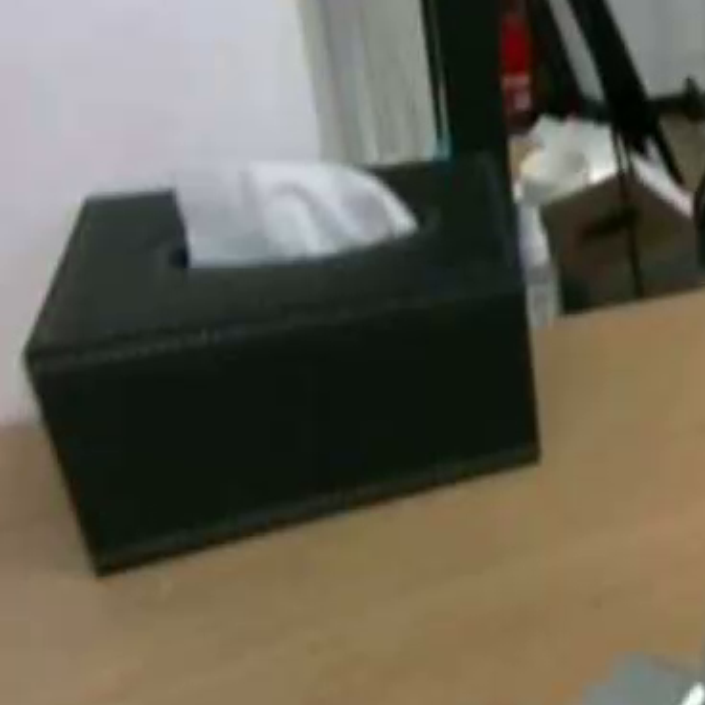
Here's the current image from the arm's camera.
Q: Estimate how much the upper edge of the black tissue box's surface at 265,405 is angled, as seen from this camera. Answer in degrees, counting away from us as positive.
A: -33
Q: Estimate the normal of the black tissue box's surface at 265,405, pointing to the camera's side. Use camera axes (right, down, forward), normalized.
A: x=0.03, y=0.51, z=-0.86
